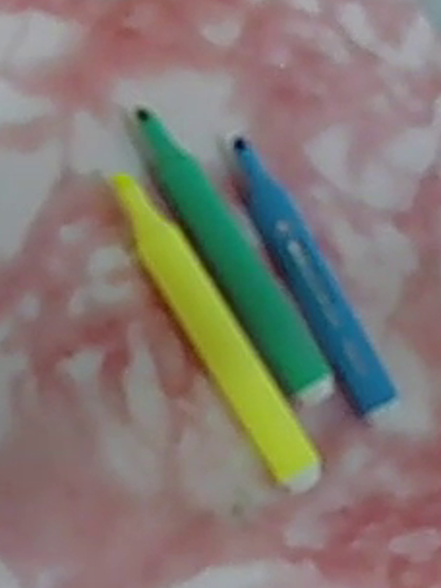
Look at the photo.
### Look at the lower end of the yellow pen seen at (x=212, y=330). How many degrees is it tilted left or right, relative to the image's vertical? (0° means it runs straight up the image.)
31 degrees right

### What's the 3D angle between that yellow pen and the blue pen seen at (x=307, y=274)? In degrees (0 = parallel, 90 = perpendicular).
6 degrees

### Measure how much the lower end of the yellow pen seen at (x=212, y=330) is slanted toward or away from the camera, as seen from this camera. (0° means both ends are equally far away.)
6 degrees toward the camera

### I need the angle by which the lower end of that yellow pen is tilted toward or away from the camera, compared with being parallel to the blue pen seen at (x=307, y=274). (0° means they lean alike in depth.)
4 degrees away from the camera

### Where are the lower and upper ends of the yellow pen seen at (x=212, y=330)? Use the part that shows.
(x=309, y=487) and (x=117, y=173)

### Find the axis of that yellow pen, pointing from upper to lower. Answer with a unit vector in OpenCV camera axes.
(0.52, 0.85, -0.13)

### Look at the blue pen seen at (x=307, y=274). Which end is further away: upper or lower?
the upper end

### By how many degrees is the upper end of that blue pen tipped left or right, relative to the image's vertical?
28 degrees left

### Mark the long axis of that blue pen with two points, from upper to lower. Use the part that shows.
(x=235, y=138) and (x=381, y=411)

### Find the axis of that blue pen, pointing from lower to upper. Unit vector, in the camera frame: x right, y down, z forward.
(-0.45, -0.87, 0.20)

